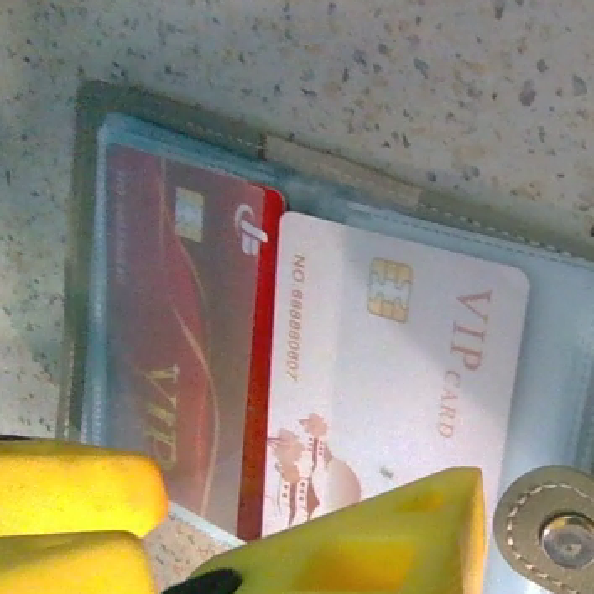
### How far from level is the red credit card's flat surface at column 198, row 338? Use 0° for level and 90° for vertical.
3 degrees

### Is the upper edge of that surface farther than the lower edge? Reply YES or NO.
NO

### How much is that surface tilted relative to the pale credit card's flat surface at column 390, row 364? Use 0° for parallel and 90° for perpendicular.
6 degrees

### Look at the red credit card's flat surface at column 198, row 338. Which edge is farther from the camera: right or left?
left

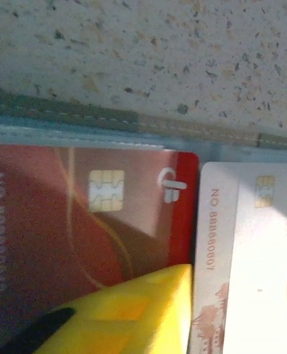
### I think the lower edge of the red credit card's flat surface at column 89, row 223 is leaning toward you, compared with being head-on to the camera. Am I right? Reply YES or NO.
NO

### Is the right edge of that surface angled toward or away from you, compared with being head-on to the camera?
away

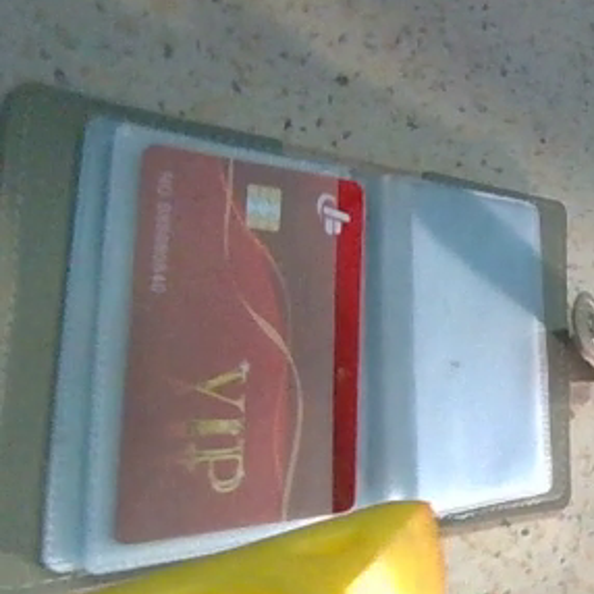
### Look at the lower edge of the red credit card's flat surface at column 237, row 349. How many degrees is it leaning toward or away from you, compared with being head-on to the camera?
3 degrees toward

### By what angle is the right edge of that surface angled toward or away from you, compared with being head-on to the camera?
23 degrees away

